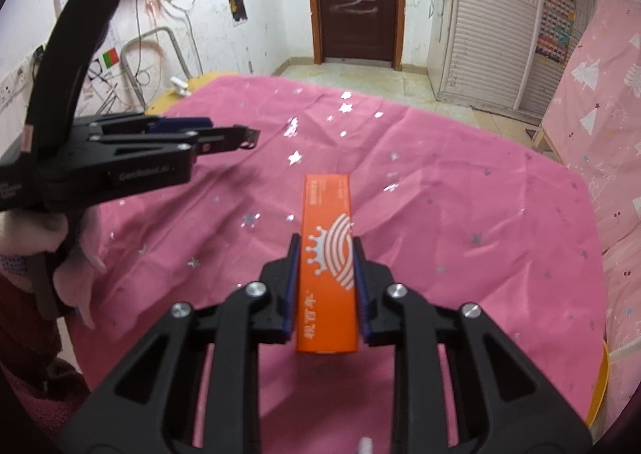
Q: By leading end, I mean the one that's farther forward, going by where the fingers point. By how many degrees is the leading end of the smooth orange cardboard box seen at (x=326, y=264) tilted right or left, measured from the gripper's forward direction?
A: left by 1 degree
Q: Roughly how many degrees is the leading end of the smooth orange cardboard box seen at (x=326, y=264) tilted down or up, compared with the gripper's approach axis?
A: up by 36 degrees
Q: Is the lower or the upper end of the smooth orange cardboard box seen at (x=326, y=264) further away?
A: upper
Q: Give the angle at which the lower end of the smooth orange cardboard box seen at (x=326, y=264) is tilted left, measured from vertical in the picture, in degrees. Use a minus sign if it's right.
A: -1
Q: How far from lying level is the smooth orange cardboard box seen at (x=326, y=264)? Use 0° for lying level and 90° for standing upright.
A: 4 degrees
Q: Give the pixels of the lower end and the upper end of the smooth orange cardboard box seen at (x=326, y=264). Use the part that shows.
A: (x=328, y=353) and (x=324, y=174)
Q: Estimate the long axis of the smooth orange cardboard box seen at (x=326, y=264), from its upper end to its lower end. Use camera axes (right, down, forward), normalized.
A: [0.00, 0.87, -0.50]
